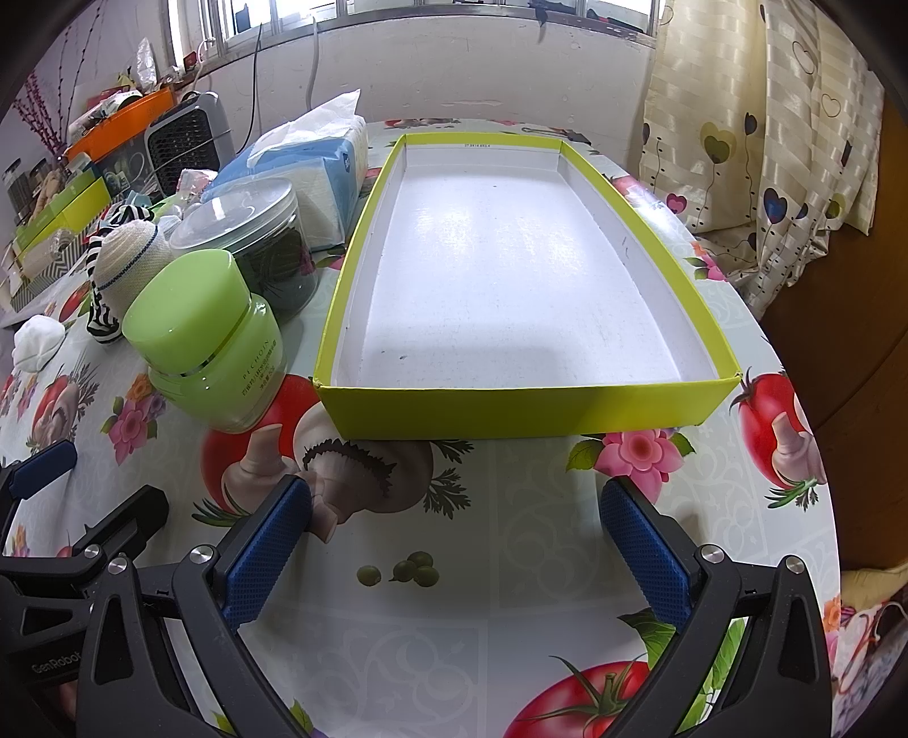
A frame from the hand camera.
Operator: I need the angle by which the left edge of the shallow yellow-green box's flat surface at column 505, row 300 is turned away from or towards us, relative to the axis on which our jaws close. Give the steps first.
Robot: Normal (right, down, forward): x=0.00, y=-0.61, z=-0.80
Line between the fingertips: x=1.00, y=0.00, z=0.01
Result: 1° away from us.
